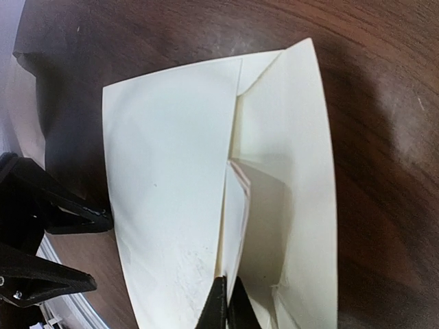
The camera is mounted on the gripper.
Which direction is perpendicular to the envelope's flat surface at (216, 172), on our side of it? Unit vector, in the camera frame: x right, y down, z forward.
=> (-0.52, 0.14, -0.84)
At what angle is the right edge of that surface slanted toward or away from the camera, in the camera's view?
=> Toward the camera by 33 degrees.
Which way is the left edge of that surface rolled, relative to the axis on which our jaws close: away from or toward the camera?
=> Away from the camera.
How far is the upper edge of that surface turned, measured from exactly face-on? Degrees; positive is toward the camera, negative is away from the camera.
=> 12
